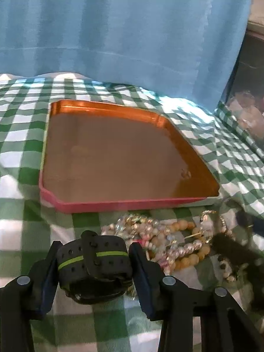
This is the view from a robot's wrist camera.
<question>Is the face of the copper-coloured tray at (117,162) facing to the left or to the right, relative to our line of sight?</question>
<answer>Right.</answer>
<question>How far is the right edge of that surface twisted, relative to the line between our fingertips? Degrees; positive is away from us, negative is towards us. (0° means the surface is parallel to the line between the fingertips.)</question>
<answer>9</answer>
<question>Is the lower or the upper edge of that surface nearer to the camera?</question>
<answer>Lower.</answer>
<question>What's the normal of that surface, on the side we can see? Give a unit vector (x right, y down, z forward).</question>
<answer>(0.31, -0.70, -0.64)</answer>
